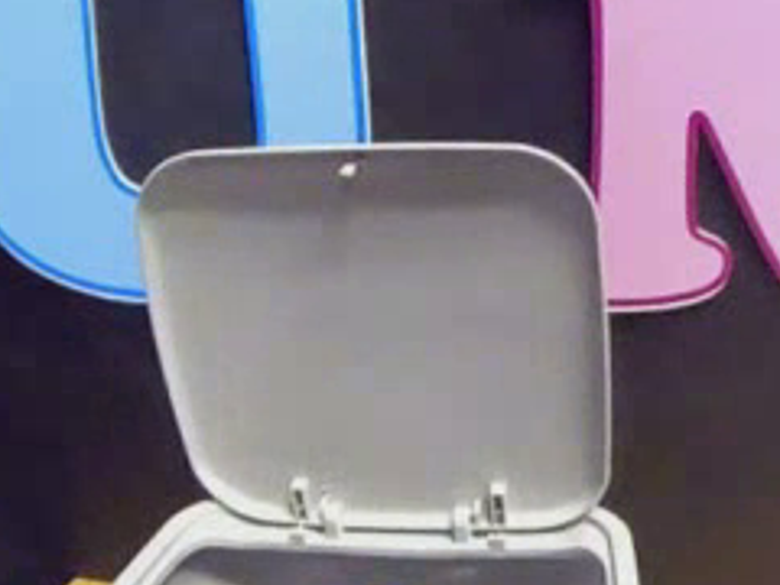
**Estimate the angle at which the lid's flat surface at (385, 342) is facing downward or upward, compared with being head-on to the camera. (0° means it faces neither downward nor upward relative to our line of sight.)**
28 degrees down

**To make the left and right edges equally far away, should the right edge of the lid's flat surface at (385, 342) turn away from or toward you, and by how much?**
turn it 12 degrees away from me

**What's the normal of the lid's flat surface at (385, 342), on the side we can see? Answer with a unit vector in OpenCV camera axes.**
[-0.18, 0.41, -0.89]

